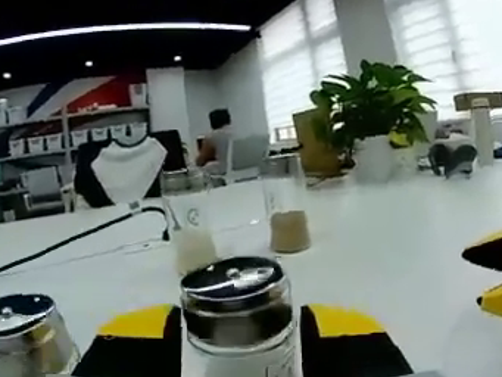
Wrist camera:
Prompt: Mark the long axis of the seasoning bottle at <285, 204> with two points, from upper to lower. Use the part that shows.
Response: <279, 155> and <291, 252>

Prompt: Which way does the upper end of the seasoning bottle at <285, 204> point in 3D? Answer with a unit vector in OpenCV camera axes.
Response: x=-0.14, y=-0.98, z=-0.13

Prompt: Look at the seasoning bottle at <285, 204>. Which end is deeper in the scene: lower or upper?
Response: Lower

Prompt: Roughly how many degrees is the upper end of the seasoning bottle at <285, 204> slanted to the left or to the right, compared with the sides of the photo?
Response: Left by 7 degrees

